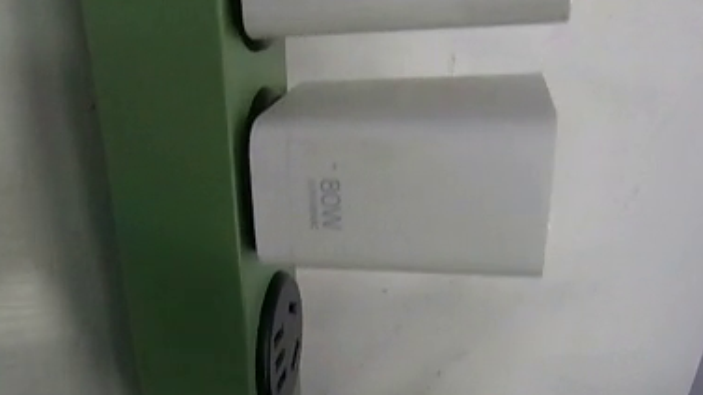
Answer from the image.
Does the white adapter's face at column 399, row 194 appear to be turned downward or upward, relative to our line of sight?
Downward.
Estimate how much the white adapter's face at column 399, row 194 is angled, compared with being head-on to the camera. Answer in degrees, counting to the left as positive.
11
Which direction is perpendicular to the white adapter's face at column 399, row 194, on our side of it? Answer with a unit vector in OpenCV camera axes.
(-0.24, 0.25, -0.94)
